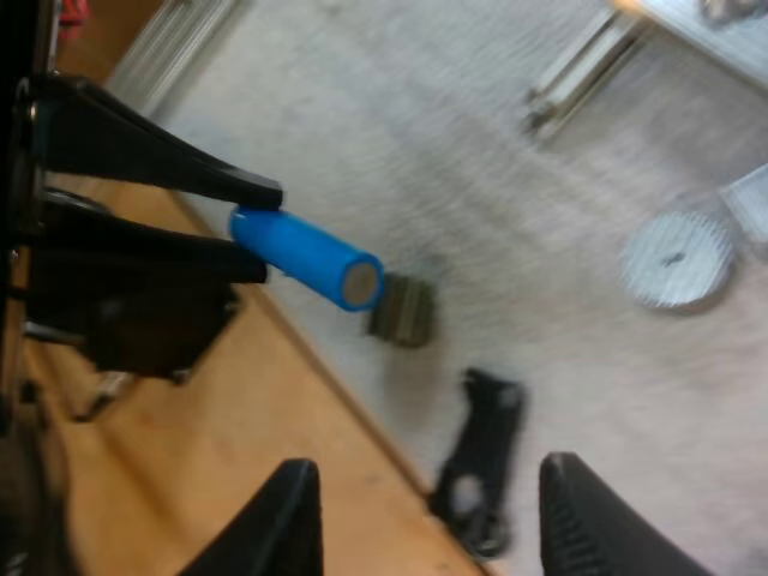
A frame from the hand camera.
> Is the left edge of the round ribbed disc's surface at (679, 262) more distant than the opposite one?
yes
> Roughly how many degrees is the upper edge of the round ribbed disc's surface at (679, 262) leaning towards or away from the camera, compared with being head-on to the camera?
away by 17°
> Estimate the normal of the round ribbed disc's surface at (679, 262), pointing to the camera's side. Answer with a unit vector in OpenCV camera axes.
[-0.54, -0.26, -0.80]
